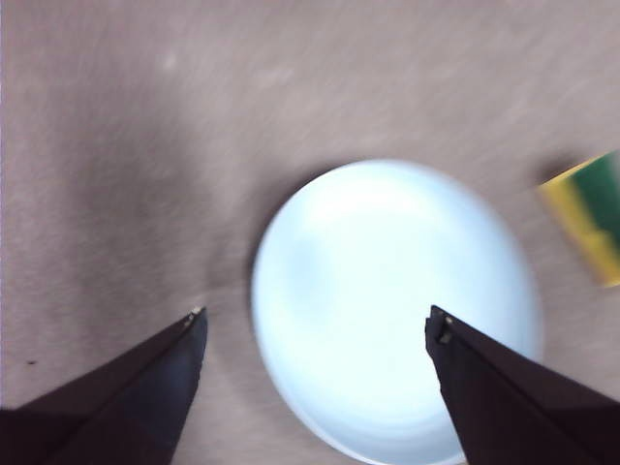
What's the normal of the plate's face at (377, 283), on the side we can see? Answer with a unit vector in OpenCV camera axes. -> [0.24, -0.28, -0.93]
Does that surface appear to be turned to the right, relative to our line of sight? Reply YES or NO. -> YES
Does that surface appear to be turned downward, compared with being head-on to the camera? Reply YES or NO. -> NO
